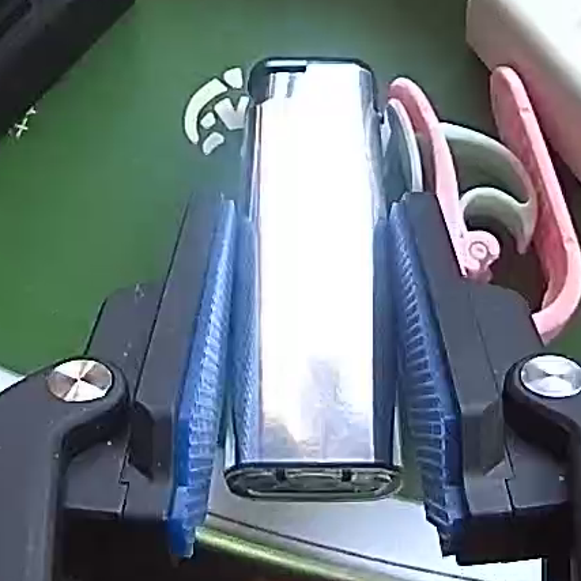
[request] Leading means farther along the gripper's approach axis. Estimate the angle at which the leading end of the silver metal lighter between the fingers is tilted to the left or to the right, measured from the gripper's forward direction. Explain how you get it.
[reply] Ends: upper (313, 59); lower (312, 499)
Axis, lower to upper (right, down, forward): [0.02, -0.92, 0.39]
Fingers: [0.01, -0.56, 0.83]
Result: 1 deg right
